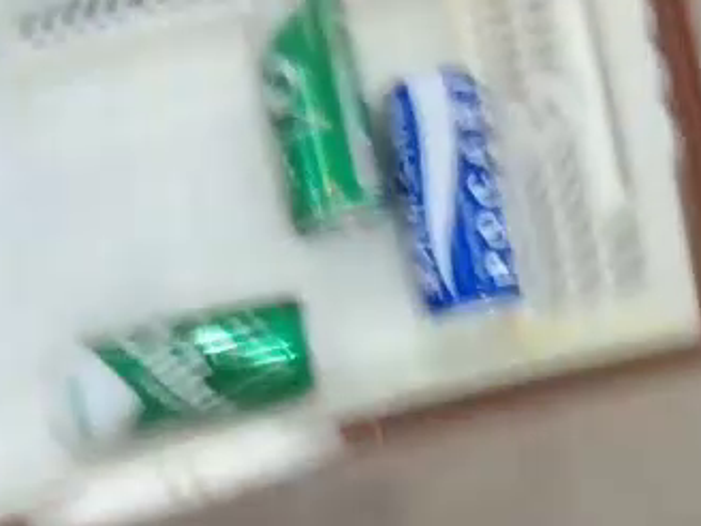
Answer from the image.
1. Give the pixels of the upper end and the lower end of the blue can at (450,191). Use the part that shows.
(426,72) and (475,309)
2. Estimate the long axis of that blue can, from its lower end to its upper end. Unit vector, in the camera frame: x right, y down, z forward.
(-0.22, -0.97, 0.15)
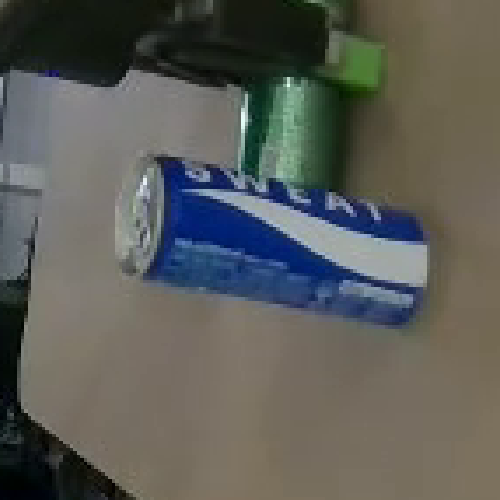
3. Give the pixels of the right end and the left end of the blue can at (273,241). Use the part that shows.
(427,279) and (118,208)
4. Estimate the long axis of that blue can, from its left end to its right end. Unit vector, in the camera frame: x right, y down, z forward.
(0.91, 0.18, 0.38)
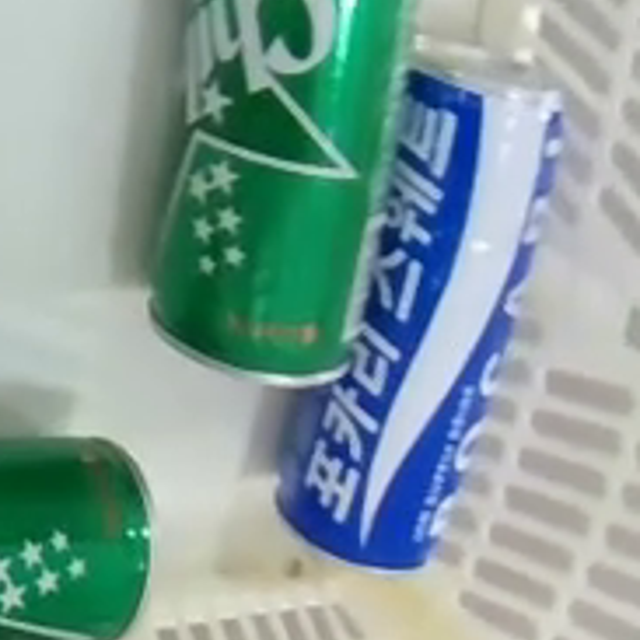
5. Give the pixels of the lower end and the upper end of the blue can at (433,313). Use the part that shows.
(342,560) and (501,59)
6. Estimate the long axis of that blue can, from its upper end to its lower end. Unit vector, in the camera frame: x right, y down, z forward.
(-0.29, 0.89, 0.35)
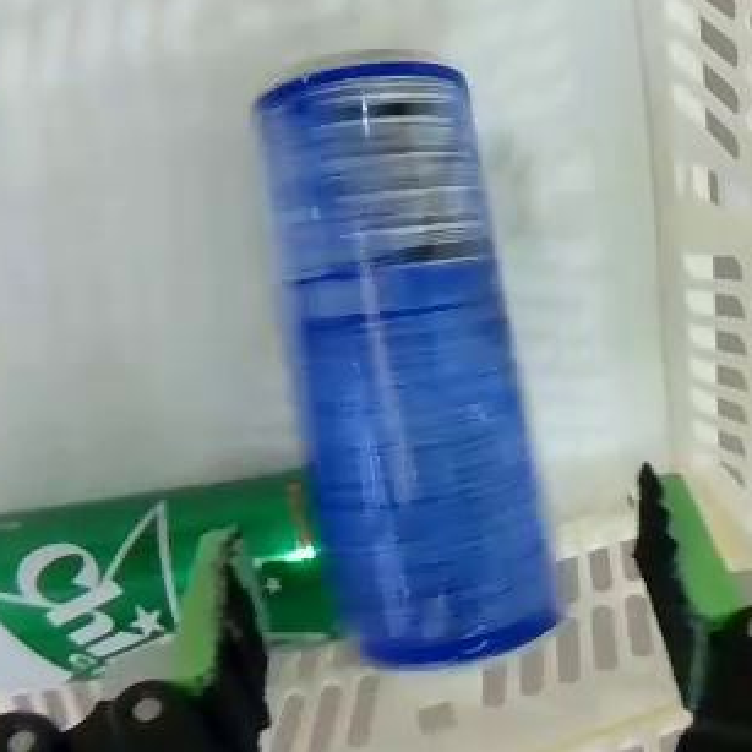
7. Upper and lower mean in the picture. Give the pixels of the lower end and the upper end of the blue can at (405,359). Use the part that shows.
(461,661) and (356,55)
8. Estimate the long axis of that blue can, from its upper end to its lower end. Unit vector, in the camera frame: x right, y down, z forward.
(0.17, 0.98, 0.13)
